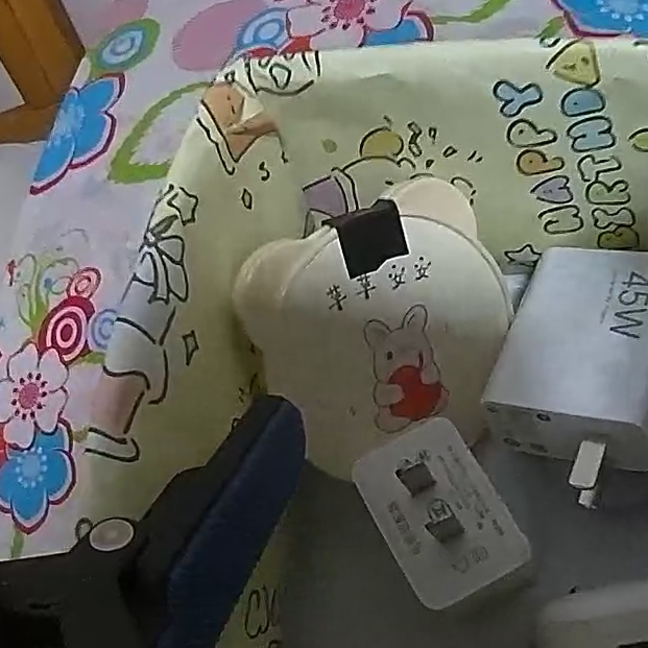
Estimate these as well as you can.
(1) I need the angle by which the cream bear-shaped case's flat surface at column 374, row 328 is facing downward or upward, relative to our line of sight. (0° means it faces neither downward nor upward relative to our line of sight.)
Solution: 10° downward
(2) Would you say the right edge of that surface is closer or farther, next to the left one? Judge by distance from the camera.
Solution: farther
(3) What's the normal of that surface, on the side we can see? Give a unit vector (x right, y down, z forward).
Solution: x=0.36, y=0.15, z=-0.92
